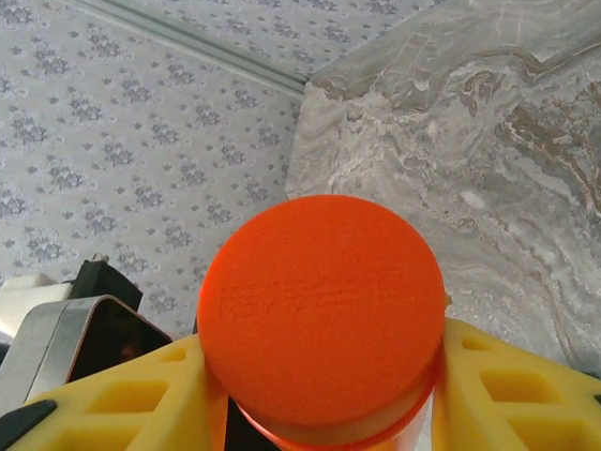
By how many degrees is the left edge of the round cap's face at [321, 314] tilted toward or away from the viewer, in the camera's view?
Away by 5 deg
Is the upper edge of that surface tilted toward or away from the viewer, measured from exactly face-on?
Away
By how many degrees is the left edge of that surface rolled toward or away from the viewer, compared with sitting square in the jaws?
Away by 4 deg
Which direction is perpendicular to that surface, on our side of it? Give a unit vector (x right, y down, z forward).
[-0.12, -0.52, -0.85]
